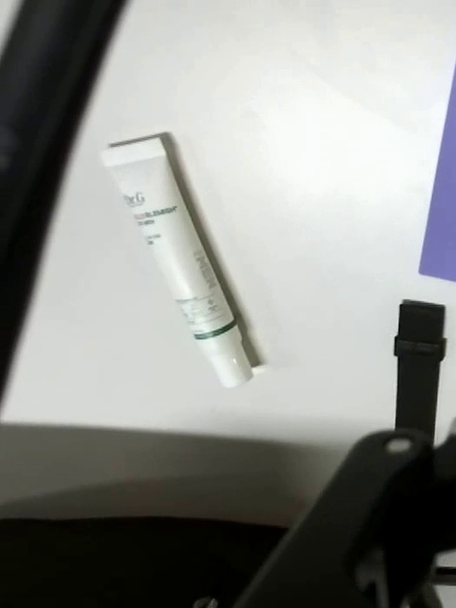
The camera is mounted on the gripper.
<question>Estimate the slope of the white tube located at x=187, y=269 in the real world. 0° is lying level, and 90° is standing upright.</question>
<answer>3°.</answer>
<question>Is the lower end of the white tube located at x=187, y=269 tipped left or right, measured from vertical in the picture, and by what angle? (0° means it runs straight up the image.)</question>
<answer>25° right.</answer>
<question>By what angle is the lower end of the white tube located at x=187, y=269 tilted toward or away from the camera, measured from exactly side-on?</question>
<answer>12° away.</answer>
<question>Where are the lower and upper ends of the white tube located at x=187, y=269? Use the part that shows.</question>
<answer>x=240, y=384 and x=128, y=142</answer>
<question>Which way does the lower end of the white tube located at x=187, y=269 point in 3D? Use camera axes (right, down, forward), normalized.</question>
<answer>[0.35, 0.90, 0.26]</answer>
